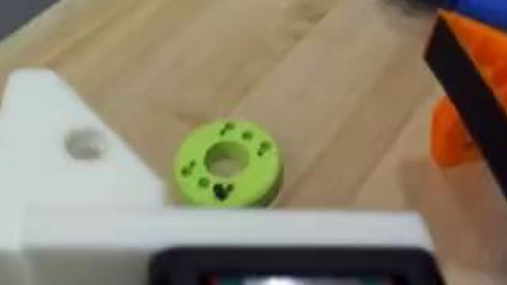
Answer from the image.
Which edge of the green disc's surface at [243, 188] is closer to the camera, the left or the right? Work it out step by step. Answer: Normal (right, down, forward): [-0.11, -0.63, -0.77]
Result: Right.
